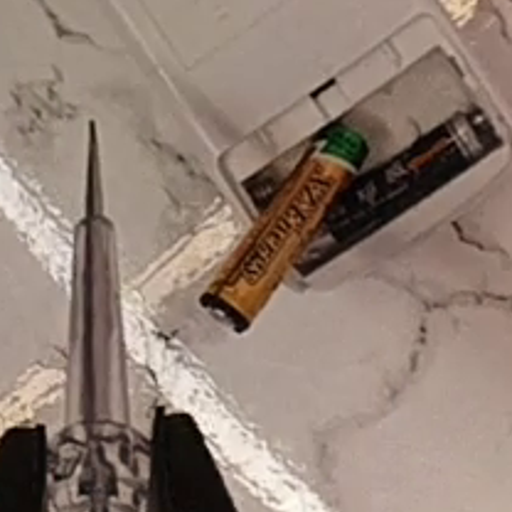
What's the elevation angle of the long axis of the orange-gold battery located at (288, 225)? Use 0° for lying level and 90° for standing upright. 32°
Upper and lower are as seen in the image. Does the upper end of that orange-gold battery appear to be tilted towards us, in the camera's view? no
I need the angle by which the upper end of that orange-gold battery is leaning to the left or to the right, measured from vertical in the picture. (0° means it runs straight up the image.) right by 36°
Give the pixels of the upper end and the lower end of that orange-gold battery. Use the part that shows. (354, 130) and (219, 317)
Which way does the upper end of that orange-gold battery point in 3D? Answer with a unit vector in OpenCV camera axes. x=0.57, y=-0.77, z=0.30
